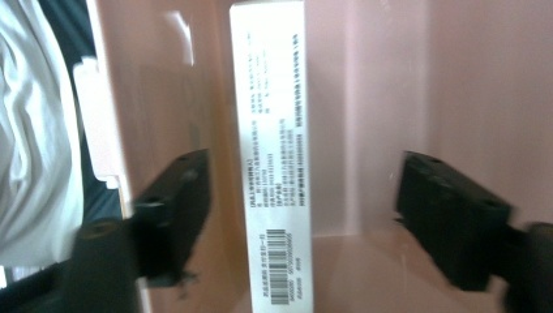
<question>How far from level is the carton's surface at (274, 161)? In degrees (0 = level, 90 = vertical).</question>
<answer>1°</answer>
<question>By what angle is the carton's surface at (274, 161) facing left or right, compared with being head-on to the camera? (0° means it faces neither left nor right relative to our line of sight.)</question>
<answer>Left by 4°</answer>
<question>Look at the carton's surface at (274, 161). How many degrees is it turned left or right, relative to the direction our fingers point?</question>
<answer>Left by 4°</answer>
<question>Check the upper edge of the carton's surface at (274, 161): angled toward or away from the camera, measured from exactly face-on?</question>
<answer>Toward the camera</answer>
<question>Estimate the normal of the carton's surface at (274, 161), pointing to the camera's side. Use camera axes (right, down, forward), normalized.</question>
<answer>(-0.06, 0.18, -0.98)</answer>
